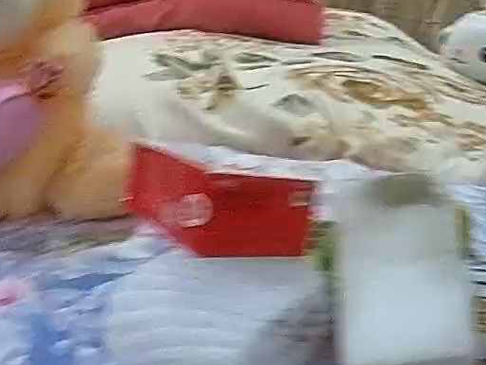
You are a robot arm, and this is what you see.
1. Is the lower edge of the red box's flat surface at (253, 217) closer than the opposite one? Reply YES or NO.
NO
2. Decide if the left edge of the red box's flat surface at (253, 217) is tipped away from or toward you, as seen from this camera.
toward
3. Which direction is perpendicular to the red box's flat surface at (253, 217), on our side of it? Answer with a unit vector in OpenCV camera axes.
[0.47, 0.18, -0.87]
